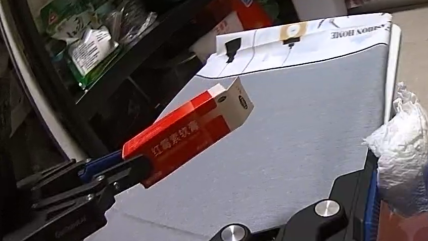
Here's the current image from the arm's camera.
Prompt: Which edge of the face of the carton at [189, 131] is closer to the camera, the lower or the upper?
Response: upper

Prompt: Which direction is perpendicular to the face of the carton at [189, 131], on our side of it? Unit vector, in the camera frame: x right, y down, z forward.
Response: [0.24, 0.31, -0.92]

